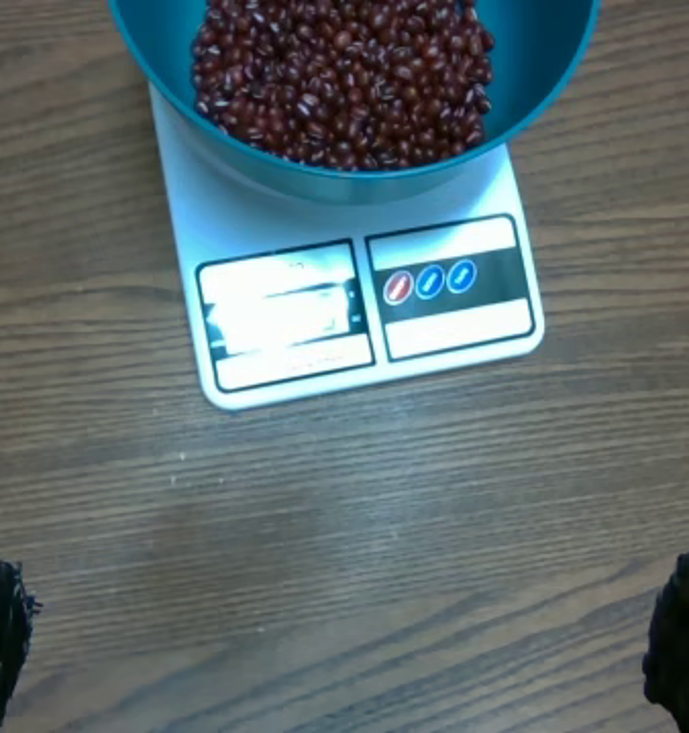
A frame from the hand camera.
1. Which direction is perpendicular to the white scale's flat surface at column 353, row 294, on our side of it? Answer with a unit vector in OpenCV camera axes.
(0.09, -0.07, -0.99)
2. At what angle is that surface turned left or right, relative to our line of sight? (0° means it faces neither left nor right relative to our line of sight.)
6 degrees right
